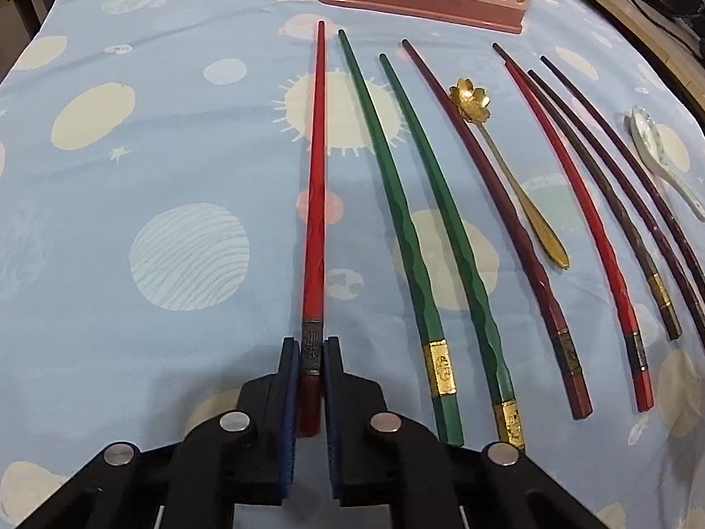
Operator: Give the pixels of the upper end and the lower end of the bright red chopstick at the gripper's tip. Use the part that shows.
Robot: column 321, row 21 and column 308, row 436
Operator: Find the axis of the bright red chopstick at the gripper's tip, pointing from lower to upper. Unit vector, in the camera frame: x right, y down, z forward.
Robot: x=-0.02, y=-0.89, z=0.45
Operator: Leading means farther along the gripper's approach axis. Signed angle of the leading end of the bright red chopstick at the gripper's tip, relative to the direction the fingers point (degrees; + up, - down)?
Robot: 46
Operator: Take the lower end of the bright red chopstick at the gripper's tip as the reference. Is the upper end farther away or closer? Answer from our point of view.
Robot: farther away
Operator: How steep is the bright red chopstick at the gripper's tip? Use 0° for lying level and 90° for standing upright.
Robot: 1°
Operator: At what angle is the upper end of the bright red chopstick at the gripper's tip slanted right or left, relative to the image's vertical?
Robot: 2° right
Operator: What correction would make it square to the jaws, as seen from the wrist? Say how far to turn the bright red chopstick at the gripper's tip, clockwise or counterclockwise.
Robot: turn it 3° counterclockwise
